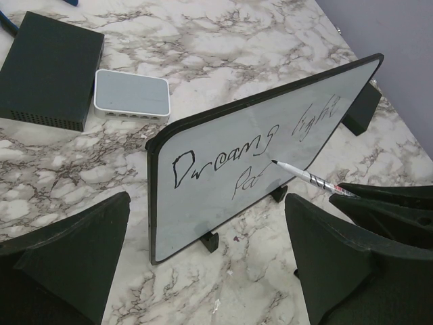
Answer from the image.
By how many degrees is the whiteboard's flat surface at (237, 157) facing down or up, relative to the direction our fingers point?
Down by 8 deg.
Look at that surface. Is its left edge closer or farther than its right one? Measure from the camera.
Closer.
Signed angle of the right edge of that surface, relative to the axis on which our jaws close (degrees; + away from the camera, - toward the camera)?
37
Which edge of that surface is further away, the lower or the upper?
The lower edge.
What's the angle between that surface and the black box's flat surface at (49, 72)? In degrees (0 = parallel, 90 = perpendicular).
71 deg.
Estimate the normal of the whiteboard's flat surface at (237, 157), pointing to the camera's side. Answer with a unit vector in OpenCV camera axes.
x=0.59, y=0.67, z=-0.44
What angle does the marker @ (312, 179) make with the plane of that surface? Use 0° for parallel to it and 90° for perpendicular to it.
67 deg.
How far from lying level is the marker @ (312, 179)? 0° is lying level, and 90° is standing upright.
23 deg.
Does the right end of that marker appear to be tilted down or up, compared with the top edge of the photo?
Down.
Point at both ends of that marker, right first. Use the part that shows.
(356, 199) and (271, 160)
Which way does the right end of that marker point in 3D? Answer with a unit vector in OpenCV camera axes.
x=0.86, y=0.42, z=-0.29
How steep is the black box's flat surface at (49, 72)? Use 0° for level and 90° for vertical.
1 deg.
